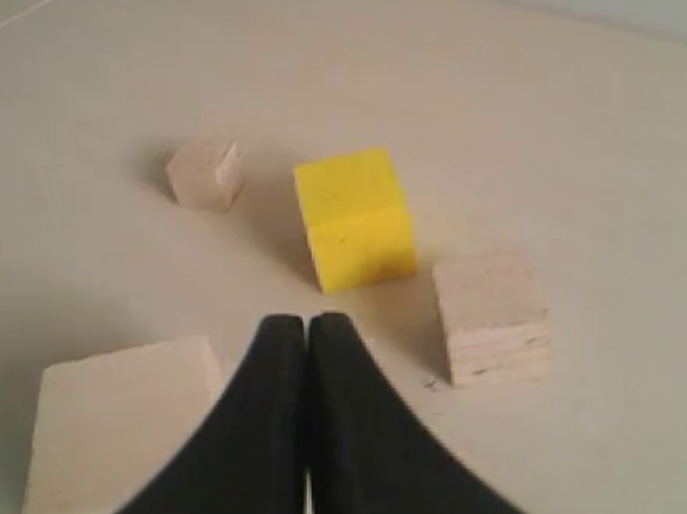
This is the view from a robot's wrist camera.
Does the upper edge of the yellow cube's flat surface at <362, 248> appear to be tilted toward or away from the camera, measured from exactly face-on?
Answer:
toward
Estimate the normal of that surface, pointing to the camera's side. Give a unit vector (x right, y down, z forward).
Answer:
(0.19, 0.72, -0.66)
